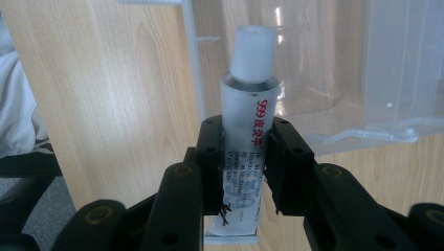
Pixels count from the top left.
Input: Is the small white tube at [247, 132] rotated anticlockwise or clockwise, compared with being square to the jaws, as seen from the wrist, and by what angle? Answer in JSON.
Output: {"direction": "clockwise", "degrees": 2}
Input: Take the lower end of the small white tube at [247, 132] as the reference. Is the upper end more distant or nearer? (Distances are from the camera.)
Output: Nearer
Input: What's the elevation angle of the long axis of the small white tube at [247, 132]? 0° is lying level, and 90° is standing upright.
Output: 5°
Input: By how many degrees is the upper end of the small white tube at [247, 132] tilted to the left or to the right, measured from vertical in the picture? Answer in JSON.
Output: {"direction": "right", "degrees": 5}
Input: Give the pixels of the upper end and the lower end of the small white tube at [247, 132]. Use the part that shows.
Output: [255, 25] and [238, 241]
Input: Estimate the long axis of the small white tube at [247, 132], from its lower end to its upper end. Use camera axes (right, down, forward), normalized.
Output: (0.03, -0.93, -0.36)
